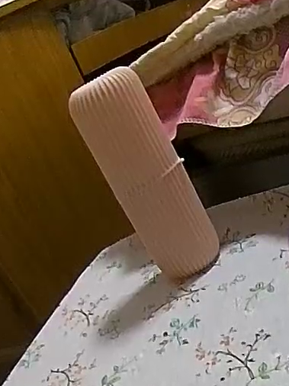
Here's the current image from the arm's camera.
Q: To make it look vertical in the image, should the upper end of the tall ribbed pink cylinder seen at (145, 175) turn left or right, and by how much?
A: turn it 29 degrees right
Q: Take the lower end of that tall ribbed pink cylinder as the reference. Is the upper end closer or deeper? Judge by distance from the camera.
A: closer
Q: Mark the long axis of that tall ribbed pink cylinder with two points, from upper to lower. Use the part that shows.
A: (93, 79) and (200, 273)
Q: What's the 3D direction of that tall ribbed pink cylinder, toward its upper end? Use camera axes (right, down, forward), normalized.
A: [-0.48, -0.83, -0.29]
